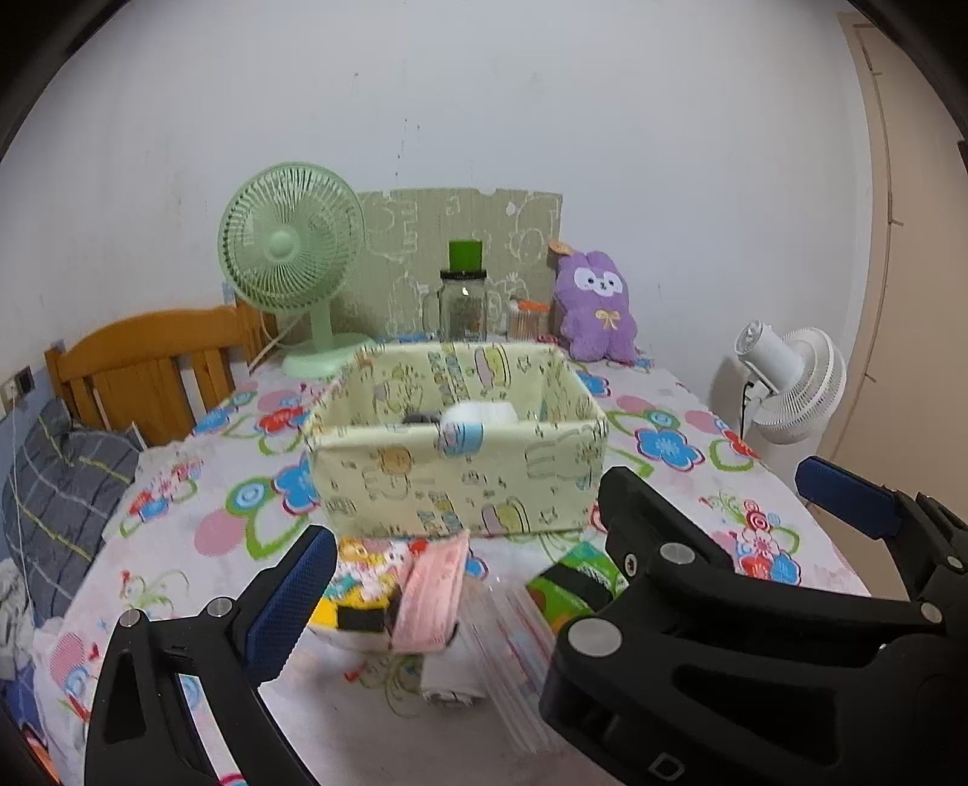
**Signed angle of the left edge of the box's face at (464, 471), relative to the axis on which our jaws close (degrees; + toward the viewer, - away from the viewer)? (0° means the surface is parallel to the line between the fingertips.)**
5

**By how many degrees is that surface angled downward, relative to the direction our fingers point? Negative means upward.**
16

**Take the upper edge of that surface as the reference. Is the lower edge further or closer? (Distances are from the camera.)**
further

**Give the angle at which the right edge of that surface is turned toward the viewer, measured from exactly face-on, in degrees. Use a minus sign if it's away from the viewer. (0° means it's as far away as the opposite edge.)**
-3

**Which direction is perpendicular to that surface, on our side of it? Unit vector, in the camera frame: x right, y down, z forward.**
(0.08, 0.45, -0.89)

